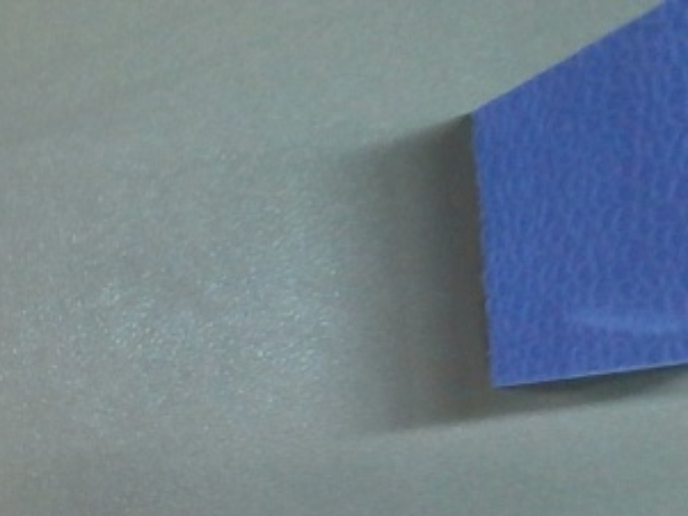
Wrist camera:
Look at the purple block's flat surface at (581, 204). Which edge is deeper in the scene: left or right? left
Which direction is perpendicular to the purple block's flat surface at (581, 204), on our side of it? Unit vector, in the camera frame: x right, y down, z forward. (-0.88, 0.09, -0.47)
